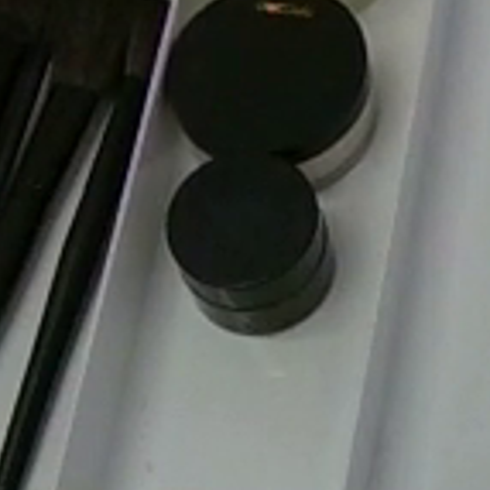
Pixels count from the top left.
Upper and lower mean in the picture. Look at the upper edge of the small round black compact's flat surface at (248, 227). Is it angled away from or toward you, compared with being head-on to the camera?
Away.
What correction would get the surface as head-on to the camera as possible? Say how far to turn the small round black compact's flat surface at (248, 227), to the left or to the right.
Turn it 11° right.
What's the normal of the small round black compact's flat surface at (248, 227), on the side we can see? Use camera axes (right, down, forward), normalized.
(-0.16, -0.48, -0.86)
